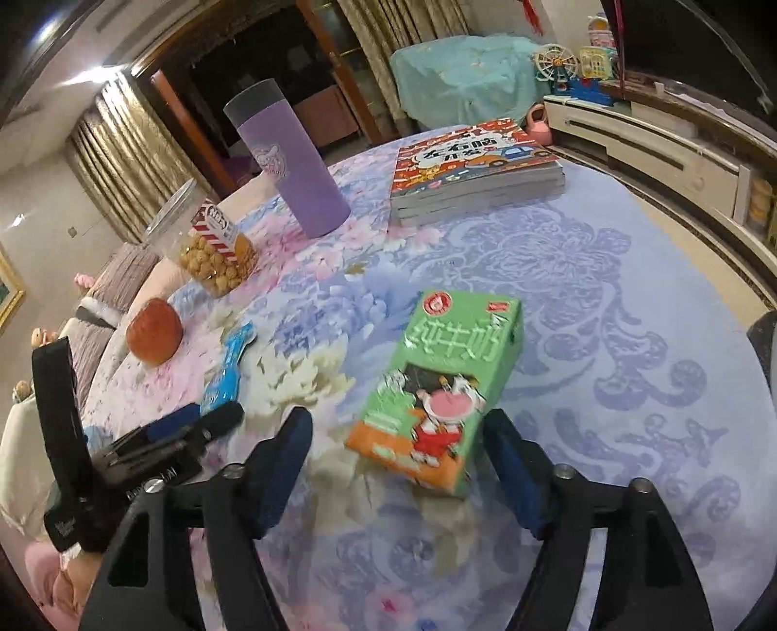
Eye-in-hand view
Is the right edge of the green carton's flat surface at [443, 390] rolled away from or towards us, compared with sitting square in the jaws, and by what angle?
24 deg towards us
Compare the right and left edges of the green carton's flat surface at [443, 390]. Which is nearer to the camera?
The right edge
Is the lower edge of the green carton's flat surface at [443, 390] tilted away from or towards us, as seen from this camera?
Towards us
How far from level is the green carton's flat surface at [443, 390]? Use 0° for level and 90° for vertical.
4 deg
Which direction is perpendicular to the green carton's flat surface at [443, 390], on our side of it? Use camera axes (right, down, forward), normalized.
[-0.42, -0.58, -0.70]
